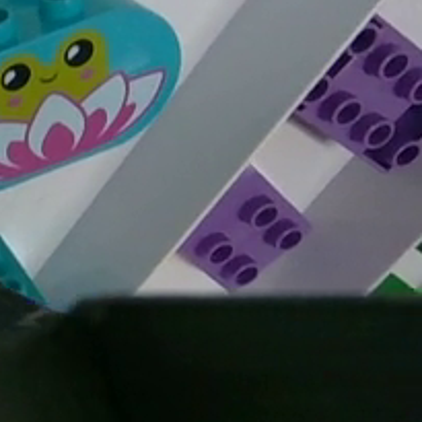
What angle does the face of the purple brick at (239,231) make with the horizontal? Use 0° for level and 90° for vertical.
2 deg
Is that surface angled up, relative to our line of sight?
no
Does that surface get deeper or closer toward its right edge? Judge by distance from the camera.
deeper
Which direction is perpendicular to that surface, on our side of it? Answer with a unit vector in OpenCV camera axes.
x=0.55, y=0.57, z=-0.60
